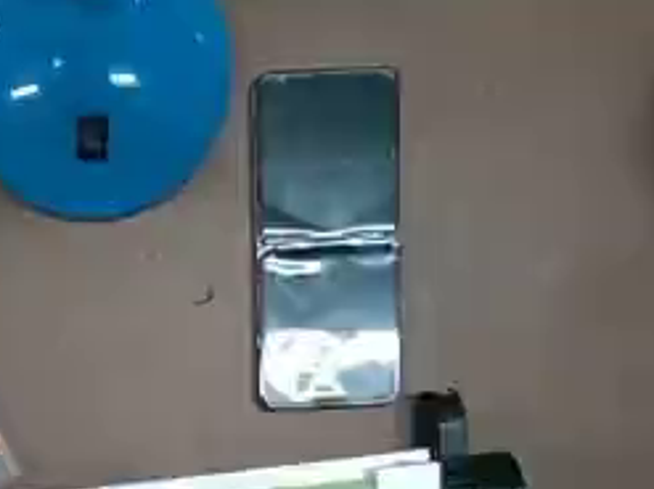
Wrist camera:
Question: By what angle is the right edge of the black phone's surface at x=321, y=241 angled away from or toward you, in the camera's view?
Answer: 13 degrees away

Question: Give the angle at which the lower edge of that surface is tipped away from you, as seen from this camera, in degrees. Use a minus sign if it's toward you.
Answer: -7

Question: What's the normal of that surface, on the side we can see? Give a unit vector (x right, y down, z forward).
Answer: x=0.23, y=-0.12, z=-0.97

